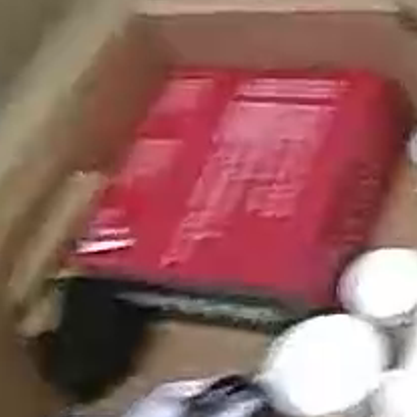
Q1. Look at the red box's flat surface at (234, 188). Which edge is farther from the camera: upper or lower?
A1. the upper edge

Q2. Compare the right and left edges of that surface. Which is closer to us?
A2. the right edge

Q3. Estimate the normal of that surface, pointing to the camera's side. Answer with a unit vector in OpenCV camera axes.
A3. x=-0.39, y=-0.60, z=-0.70

